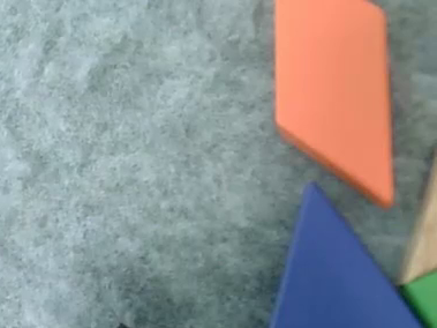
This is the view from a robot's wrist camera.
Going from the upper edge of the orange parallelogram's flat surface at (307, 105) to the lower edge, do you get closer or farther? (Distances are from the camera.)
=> closer
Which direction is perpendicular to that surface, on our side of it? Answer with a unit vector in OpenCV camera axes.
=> (-0.14, -0.30, -0.94)
